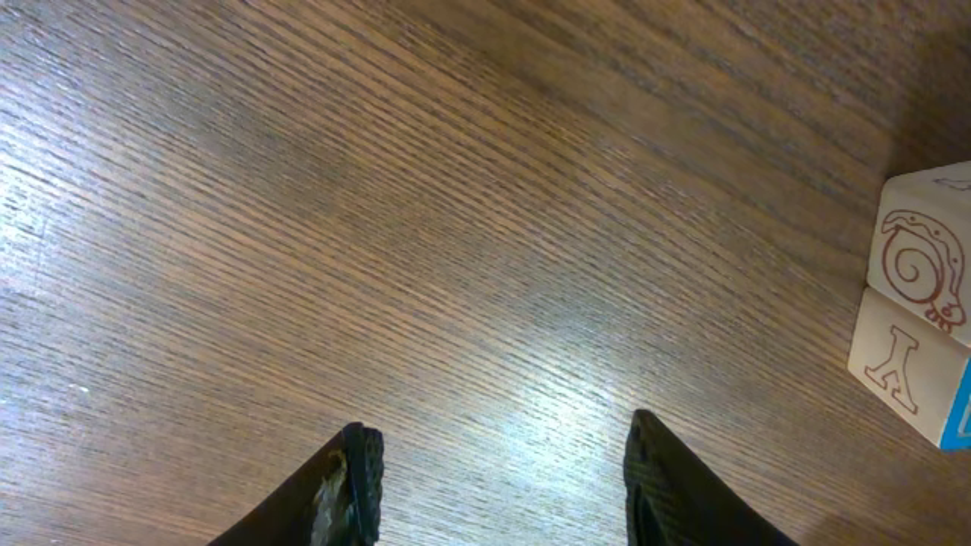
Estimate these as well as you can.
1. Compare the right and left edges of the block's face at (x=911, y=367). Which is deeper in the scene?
The left edge.
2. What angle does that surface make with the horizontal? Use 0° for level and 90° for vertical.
89°.
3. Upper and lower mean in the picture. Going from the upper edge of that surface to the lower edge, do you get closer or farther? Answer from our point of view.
Farther.
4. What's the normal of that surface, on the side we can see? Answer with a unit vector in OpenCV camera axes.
(-0.98, 0.18, 0.02)
